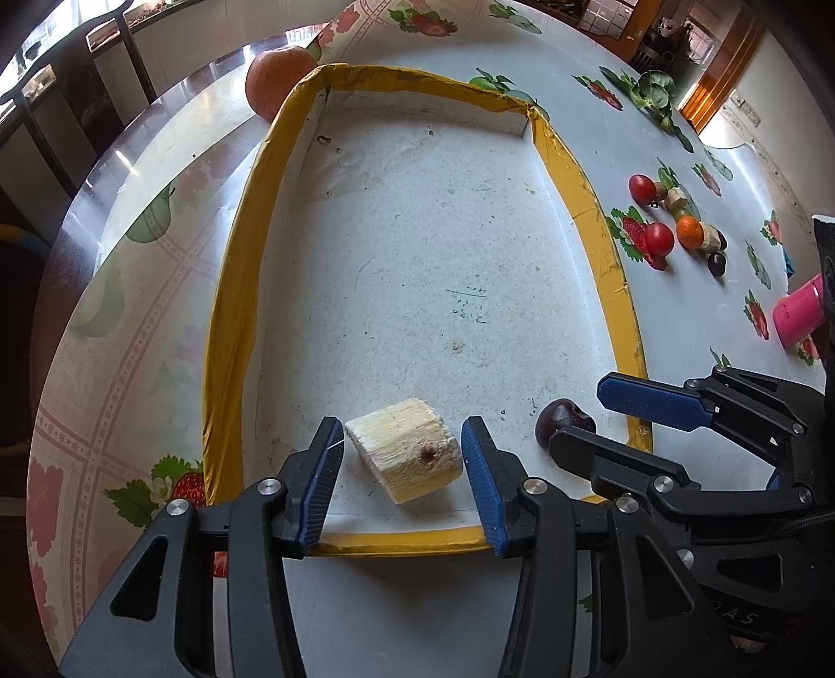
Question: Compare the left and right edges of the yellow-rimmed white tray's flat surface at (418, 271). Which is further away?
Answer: The right edge.

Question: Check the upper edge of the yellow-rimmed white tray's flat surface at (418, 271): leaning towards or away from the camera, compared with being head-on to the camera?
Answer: Away from the camera.

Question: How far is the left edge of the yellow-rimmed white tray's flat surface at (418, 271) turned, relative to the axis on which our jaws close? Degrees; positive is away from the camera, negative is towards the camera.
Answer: -6

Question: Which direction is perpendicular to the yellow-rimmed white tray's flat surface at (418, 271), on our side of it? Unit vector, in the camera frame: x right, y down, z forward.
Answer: [0.17, -0.35, -0.92]

